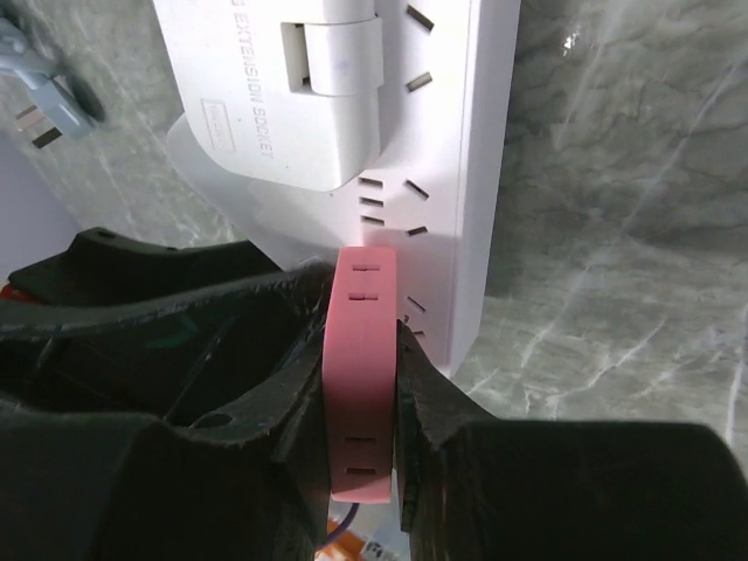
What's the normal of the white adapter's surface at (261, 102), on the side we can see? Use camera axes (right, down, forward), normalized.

[-0.42, 0.60, -0.68]

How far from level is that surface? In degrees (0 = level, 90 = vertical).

12°

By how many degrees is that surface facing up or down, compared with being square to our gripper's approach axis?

10° up

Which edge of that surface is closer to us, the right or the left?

Right

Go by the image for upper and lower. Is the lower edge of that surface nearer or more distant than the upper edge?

More distant

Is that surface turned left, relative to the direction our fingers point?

Yep

